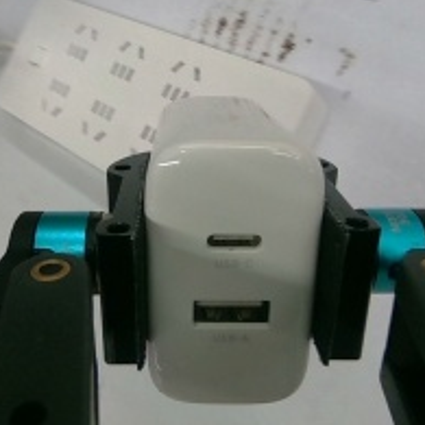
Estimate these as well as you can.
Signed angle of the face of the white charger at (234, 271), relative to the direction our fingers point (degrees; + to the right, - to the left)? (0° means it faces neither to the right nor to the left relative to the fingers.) -1
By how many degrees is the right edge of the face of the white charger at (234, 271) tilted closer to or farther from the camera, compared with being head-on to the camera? Farther by 8 degrees.
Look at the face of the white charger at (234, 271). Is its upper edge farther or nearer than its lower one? Nearer.
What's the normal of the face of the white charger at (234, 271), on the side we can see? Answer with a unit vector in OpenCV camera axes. x=0.08, y=0.37, z=-0.93
